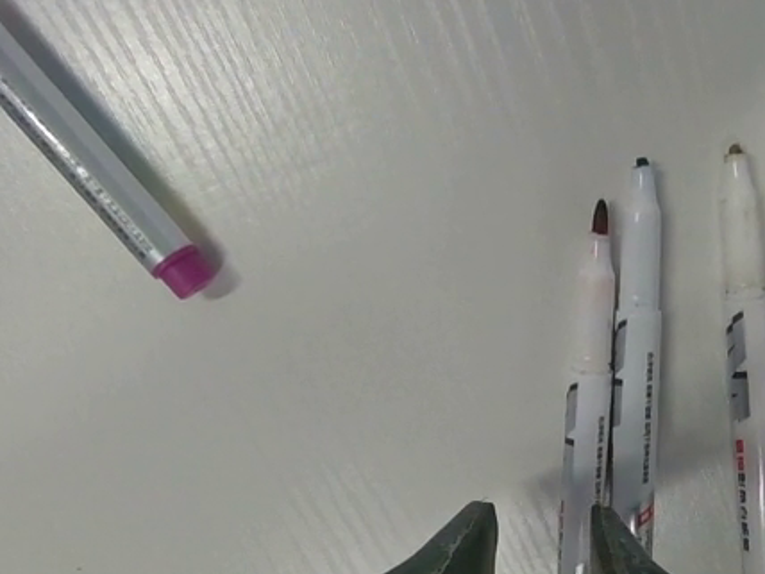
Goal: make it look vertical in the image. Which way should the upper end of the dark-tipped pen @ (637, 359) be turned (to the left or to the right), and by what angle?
Turn it left by 2°.

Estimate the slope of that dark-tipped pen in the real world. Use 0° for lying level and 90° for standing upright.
4°.

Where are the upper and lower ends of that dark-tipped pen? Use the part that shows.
(644, 158) and (631, 551)

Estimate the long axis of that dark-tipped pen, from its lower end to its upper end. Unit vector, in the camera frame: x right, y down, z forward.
[-0.04, -1.00, -0.07]

